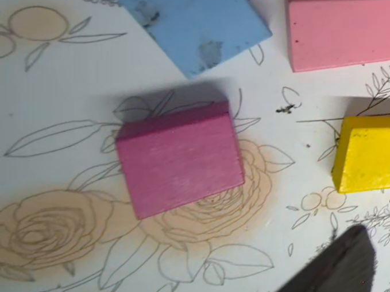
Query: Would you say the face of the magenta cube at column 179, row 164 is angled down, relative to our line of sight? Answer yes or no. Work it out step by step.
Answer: Normal (right, down, forward): x=-0.02, y=0.38, z=-0.93
Result: Yes
